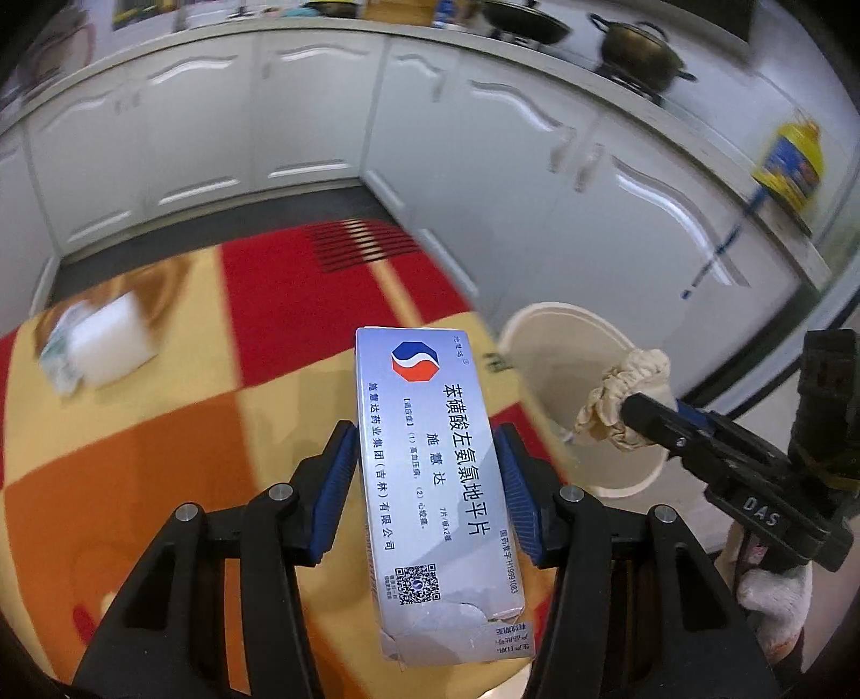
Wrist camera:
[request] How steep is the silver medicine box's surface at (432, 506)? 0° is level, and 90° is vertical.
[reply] 4°
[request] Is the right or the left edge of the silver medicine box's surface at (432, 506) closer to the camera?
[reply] left
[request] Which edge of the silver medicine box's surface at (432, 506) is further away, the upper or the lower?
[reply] upper
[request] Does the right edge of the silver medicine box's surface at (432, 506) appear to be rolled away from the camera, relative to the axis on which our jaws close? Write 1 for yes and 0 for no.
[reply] 1
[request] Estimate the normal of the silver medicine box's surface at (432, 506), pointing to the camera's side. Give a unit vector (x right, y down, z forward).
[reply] [0.19, -0.58, -0.79]
